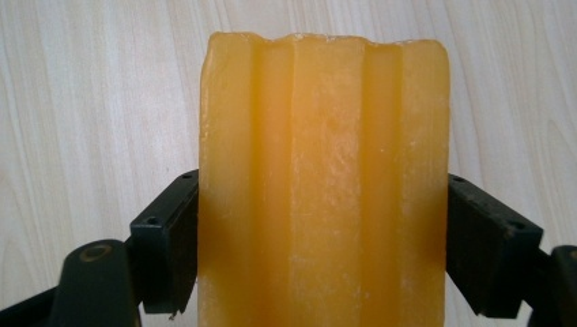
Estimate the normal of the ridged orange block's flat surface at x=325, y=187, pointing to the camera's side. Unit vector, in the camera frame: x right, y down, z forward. x=-0.02, y=-0.02, z=-1.00
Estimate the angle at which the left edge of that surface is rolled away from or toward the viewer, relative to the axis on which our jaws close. 1° away from the viewer
